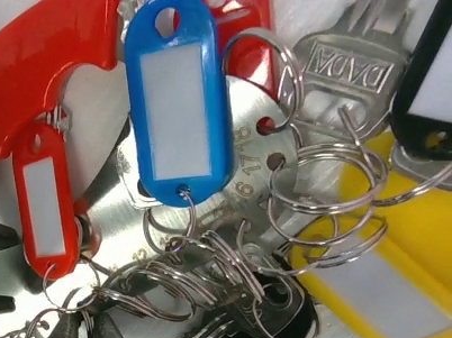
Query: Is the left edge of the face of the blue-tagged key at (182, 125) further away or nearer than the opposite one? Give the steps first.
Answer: Normal (right, down, forward): [-0.20, 0.11, -0.97]
Result: further away
